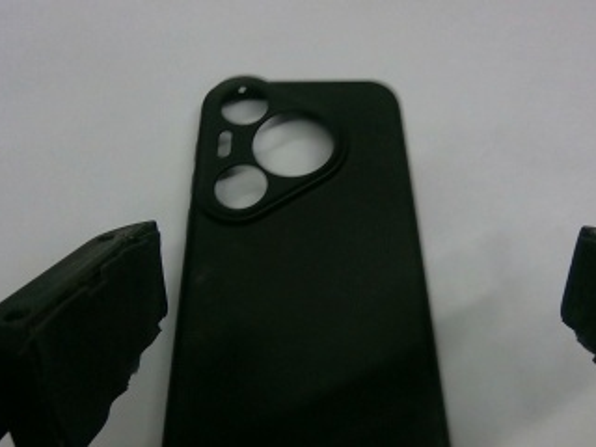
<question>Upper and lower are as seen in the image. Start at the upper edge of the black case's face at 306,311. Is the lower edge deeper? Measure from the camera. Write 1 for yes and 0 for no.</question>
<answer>0</answer>
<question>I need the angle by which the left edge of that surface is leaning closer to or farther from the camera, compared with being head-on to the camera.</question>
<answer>1° farther</answer>
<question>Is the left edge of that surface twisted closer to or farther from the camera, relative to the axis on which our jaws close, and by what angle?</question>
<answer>2° closer</answer>
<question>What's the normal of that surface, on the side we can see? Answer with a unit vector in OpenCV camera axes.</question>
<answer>(-0.03, -0.41, -0.91)</answer>
